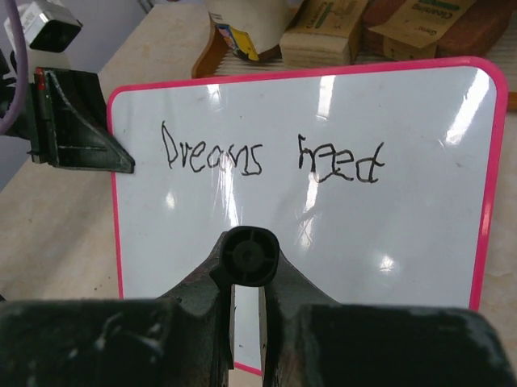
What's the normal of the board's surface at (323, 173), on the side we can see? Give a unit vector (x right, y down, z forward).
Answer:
(-0.42, 0.10, -0.90)
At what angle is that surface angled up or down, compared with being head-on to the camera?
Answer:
2° down
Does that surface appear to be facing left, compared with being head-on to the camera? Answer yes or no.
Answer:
Yes
